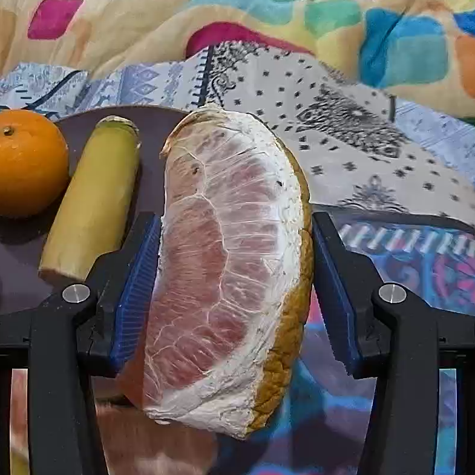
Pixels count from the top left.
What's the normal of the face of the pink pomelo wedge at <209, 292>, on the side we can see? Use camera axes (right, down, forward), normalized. (-0.47, -0.31, -0.83)
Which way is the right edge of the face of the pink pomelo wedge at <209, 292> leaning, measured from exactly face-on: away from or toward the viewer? toward the viewer
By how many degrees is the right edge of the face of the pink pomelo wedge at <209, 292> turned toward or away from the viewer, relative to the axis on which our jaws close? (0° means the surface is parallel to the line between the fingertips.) 29 degrees toward the viewer
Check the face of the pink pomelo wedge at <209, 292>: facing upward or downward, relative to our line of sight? upward
